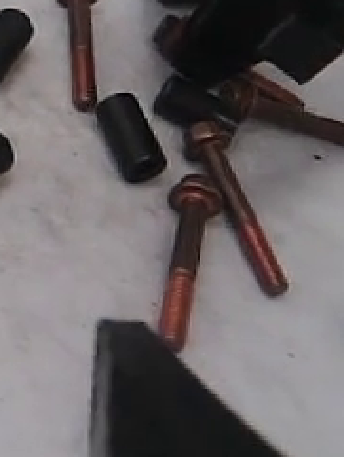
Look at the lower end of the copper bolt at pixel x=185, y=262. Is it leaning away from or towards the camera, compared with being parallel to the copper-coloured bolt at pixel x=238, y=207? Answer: Towards the camera.
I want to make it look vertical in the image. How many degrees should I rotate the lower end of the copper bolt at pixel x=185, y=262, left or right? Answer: Turn it right by 11°.
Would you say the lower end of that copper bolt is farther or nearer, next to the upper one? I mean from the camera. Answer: Nearer.
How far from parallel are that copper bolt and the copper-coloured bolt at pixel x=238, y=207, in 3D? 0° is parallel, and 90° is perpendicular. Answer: 32°.
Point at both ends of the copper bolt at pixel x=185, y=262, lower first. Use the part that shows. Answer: x=168, y=350 and x=201, y=177
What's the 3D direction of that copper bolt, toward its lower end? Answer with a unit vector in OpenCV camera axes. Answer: [-0.16, 0.76, -0.63]
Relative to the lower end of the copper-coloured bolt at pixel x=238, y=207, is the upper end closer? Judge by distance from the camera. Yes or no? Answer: No.
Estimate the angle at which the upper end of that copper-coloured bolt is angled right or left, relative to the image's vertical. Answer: Left by 26°.
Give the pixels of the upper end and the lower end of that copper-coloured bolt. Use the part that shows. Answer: x=198, y=123 and x=280, y=294
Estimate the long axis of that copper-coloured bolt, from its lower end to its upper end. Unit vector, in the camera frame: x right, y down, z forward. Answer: [-0.34, -0.84, 0.43]
